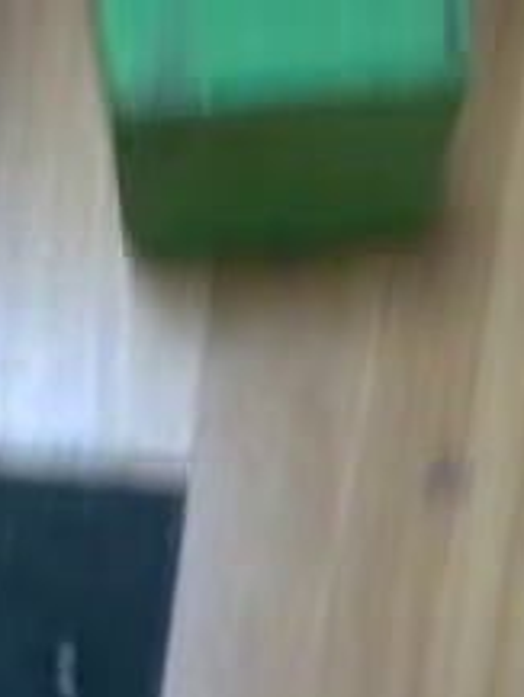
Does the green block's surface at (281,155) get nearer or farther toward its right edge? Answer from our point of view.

Farther.

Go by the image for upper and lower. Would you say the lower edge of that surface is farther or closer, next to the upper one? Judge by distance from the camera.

Farther.

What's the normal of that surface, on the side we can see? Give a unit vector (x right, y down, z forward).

(0.15, 0.93, -0.35)

